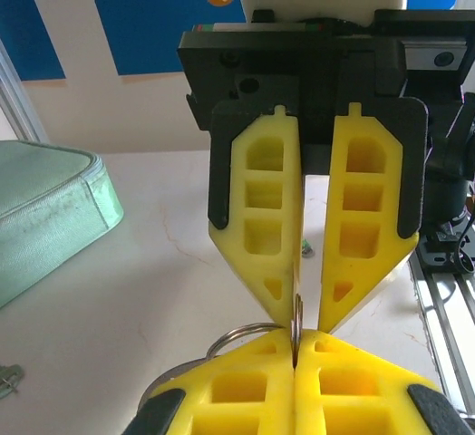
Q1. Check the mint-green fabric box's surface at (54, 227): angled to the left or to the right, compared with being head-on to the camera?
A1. to the right

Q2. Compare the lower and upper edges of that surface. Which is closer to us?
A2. the upper edge

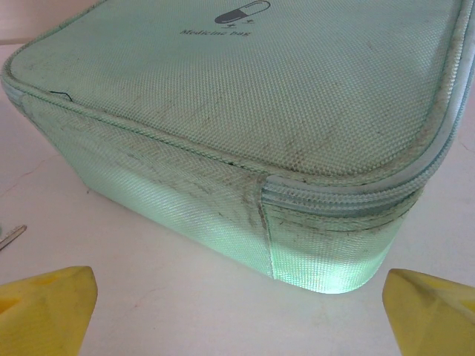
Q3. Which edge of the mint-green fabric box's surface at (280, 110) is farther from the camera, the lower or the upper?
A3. the upper edge

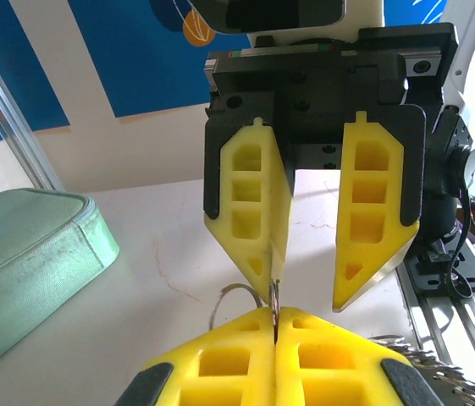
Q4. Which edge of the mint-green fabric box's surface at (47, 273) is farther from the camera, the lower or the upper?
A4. the lower edge

